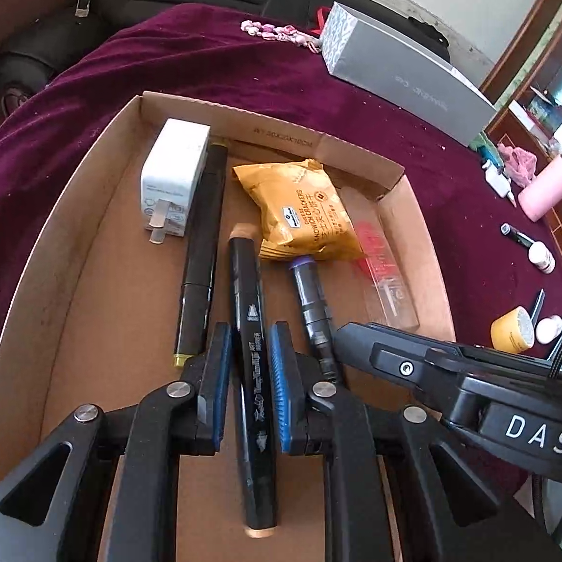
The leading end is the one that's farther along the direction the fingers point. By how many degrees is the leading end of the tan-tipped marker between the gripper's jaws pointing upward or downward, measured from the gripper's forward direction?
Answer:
up by 46°
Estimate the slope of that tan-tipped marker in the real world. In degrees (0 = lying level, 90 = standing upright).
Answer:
1°
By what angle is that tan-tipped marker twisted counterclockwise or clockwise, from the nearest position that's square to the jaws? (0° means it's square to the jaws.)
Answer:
CCW by 4°
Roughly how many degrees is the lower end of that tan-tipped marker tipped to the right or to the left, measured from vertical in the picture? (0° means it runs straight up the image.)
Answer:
right by 3°
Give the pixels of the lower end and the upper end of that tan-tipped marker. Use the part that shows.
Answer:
[262, 532] and [244, 233]
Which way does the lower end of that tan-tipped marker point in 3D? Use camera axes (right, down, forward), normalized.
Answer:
x=0.10, y=0.91, z=-0.40
